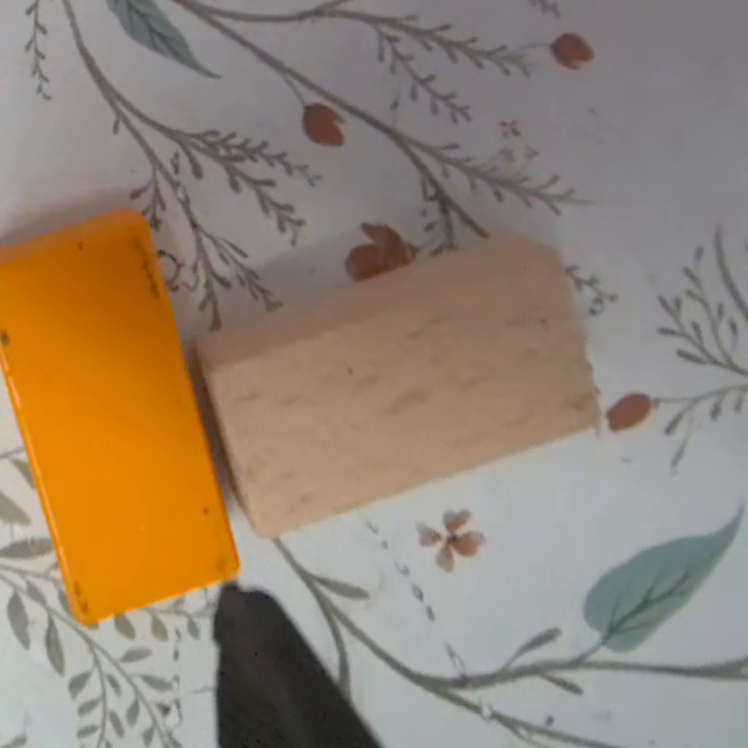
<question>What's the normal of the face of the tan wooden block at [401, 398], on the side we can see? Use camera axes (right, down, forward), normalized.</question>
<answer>(0.35, 0.31, -0.88)</answer>
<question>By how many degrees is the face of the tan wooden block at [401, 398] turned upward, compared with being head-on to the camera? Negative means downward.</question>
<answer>-21</answer>
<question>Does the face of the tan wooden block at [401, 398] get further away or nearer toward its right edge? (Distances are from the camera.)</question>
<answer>Further away</answer>
